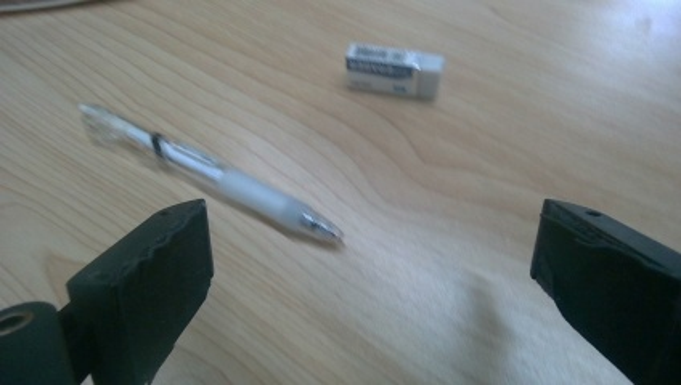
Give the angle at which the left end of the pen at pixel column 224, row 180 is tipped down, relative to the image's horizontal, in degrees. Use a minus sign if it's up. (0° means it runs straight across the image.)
-26

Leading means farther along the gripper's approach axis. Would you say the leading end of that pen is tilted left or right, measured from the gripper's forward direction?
Left.

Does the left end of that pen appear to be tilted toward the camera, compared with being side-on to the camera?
Nope.

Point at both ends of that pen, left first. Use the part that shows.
column 77, row 107 and column 342, row 238

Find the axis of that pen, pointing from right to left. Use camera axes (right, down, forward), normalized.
(-0.87, -0.39, 0.31)

